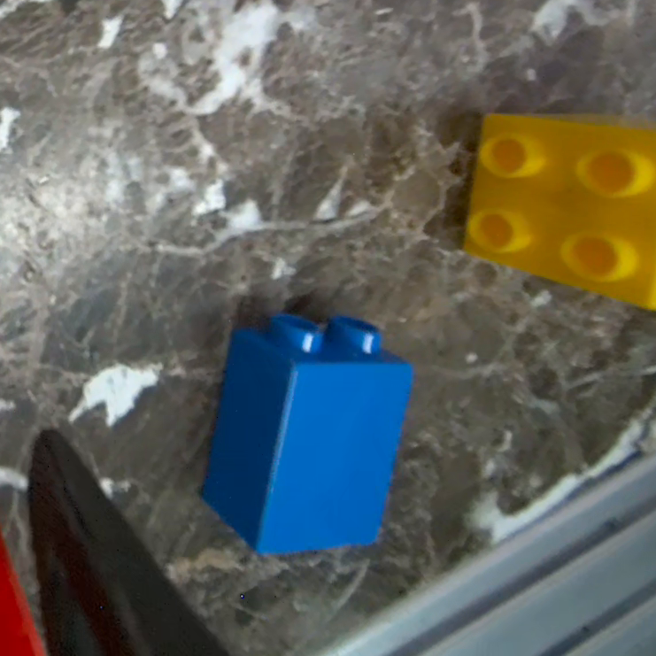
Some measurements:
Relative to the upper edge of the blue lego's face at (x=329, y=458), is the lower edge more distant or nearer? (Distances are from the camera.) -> More distant
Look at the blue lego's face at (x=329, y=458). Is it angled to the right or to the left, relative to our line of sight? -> To the right
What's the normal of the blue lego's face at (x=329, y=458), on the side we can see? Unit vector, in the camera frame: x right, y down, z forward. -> x=0.72, y=0.36, z=-0.59
